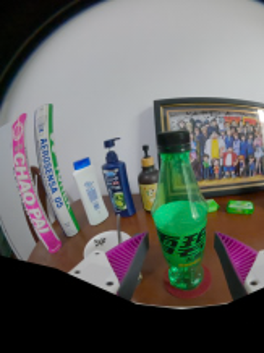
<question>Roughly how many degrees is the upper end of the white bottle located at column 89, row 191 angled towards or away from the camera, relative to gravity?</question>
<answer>0°</answer>
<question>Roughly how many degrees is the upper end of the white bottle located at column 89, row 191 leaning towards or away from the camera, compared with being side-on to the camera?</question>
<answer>19° towards</answer>
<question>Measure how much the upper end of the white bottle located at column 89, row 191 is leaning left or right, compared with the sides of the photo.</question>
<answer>17° left</answer>
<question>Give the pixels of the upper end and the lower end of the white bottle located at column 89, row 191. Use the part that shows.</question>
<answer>column 81, row 159 and column 100, row 222</answer>
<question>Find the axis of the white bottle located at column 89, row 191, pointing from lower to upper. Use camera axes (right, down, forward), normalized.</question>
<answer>x=-0.18, y=-0.94, z=-0.29</answer>
